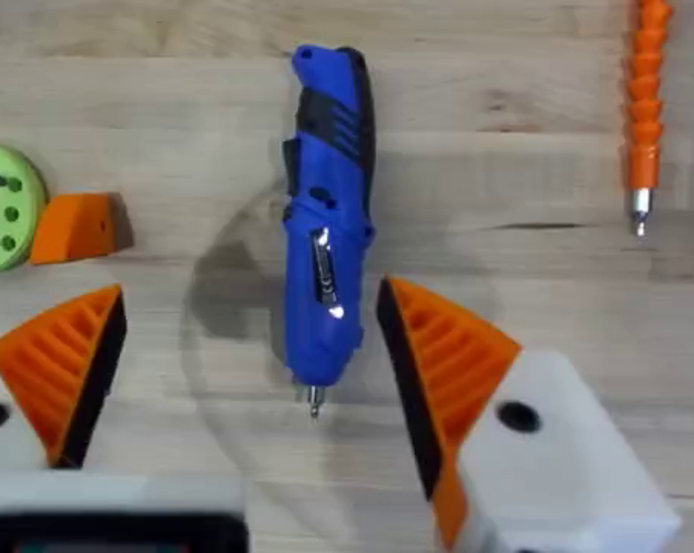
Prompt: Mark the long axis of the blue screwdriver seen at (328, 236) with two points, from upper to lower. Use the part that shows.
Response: (343, 45) and (313, 418)

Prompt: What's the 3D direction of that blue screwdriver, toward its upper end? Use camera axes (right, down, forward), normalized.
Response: x=0.08, y=-1.00, z=-0.04

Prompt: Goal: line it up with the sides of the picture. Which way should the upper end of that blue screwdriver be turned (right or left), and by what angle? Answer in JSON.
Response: {"turn": "left", "degrees": 4}

